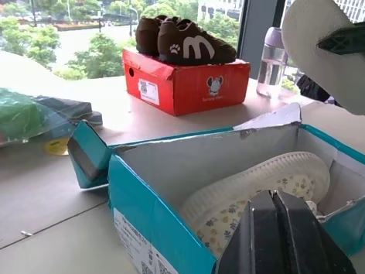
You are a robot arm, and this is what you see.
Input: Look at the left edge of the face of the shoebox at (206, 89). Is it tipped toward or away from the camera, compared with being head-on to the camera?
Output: Toward
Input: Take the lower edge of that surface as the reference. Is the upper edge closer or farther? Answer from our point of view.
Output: Closer
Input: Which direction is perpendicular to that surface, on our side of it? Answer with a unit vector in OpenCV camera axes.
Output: x=0.64, y=0.30, z=-0.71
